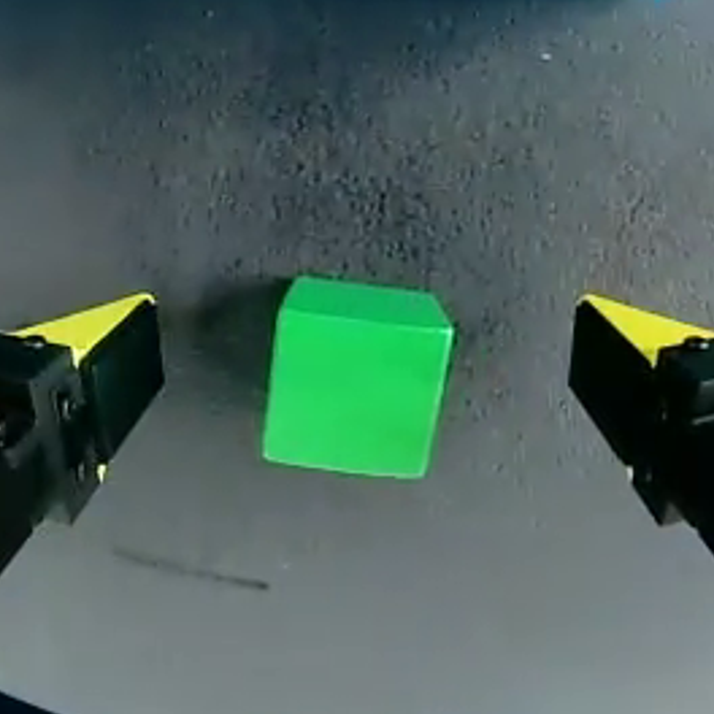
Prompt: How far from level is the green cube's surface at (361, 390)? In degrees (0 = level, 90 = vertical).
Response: 4°.

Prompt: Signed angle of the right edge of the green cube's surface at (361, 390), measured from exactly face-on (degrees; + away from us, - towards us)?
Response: 3

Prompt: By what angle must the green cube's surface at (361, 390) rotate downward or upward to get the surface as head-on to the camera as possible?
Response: Turn it up by 22°.

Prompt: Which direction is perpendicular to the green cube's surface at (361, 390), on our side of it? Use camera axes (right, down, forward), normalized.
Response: [0.04, 0.32, -0.95]

